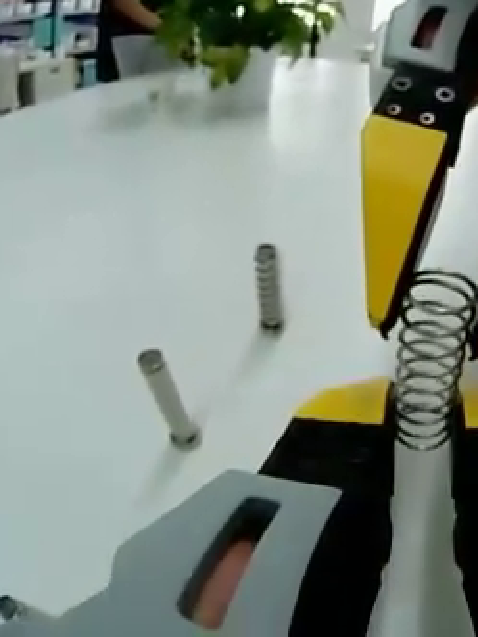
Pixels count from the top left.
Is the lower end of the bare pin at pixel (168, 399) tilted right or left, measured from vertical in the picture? right
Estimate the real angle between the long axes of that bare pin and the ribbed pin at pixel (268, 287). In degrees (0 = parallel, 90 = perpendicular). 1°
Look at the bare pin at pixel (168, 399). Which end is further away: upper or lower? lower
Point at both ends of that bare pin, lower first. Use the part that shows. (192, 448) and (147, 349)
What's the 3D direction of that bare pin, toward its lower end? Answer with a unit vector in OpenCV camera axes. x=0.10, y=0.74, z=0.66
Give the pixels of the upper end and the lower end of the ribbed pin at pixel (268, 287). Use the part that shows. (265, 244) and (273, 331)
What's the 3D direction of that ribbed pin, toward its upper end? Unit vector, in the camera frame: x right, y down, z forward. x=-0.11, y=-0.74, z=-0.66
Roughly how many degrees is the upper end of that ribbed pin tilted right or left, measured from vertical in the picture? 5° left
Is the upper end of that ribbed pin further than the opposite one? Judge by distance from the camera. no
